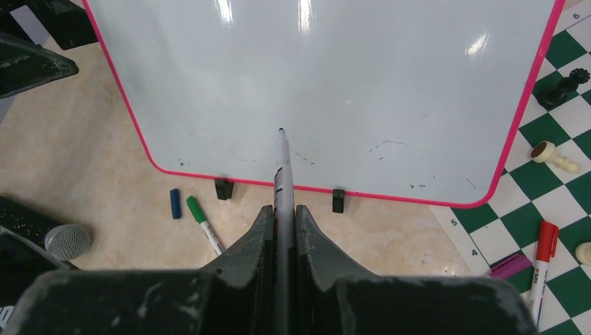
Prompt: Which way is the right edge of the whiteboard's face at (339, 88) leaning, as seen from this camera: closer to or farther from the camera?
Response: closer

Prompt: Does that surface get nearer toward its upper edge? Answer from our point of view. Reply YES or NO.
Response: YES

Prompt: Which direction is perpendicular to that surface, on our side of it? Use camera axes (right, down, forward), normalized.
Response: (-0.26, 0.56, -0.78)

